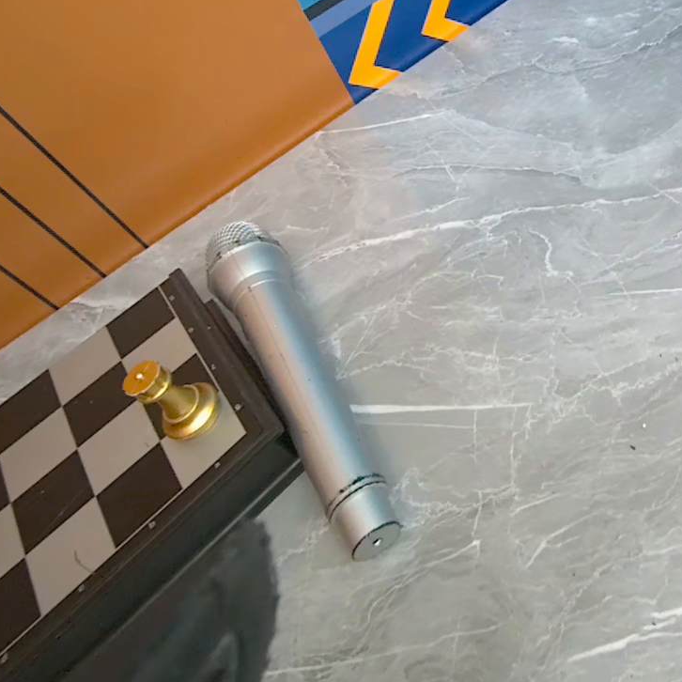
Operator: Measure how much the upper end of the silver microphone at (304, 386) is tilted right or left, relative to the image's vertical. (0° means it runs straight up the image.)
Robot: Left by 25 degrees
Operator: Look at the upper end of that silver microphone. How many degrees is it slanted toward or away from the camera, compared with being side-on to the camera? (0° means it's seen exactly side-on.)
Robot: Away by 39 degrees
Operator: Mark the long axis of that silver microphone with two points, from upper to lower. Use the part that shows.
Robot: (229, 223) and (380, 553)
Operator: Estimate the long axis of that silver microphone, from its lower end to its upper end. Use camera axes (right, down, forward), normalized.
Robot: [-0.39, -0.68, 0.62]
